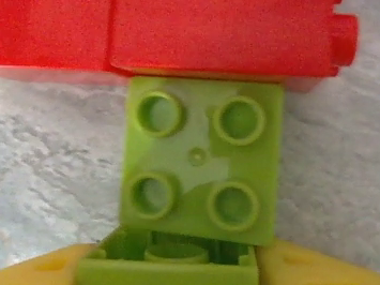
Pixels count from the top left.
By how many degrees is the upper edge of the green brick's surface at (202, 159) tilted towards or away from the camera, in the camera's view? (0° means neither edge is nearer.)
3 degrees towards
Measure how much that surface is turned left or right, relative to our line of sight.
8 degrees left
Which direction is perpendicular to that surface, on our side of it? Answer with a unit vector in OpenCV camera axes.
[-0.16, 0.01, -0.99]
